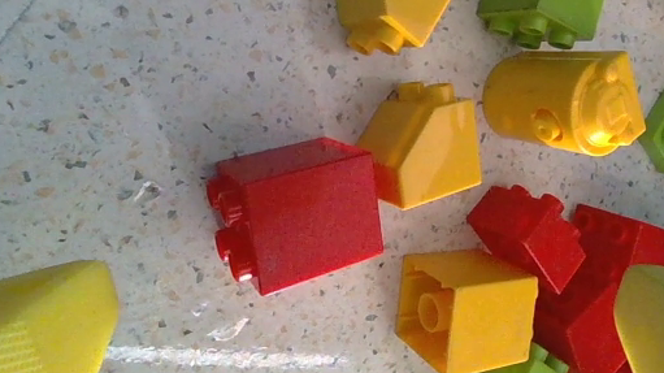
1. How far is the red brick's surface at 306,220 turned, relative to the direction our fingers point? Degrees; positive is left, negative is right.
-30
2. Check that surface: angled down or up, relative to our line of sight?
Down
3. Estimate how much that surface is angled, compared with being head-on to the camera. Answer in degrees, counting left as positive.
-22
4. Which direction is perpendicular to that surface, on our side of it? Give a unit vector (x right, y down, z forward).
[0.41, 0.20, -0.89]
